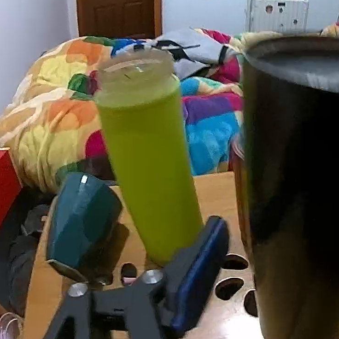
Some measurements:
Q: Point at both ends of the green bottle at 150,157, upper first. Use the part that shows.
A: 134,52 and 181,258
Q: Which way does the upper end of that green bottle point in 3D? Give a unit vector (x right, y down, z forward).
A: (-0.18, -0.81, -0.56)
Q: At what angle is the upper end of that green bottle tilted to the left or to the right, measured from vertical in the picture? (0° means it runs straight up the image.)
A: 13° left
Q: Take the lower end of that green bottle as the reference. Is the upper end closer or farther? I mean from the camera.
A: closer
